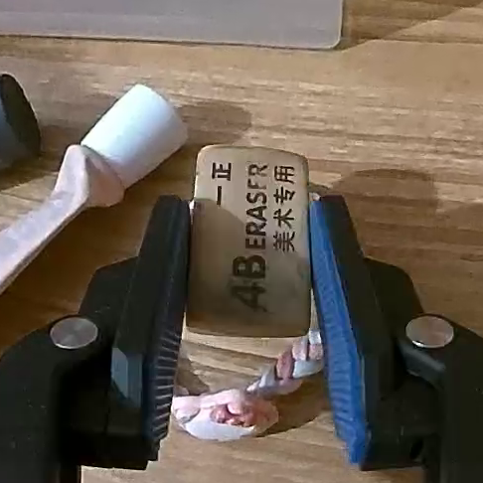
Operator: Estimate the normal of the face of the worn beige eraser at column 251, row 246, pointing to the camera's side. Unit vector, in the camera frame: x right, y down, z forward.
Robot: (0.09, -0.40, -0.91)
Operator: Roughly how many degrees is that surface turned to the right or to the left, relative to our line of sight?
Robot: Right by 7 degrees
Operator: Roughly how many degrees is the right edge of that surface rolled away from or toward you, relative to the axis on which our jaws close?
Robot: Away by 5 degrees
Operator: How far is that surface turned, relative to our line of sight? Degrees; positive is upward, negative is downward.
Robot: 23
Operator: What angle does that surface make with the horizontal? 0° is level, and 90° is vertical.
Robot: 13 degrees
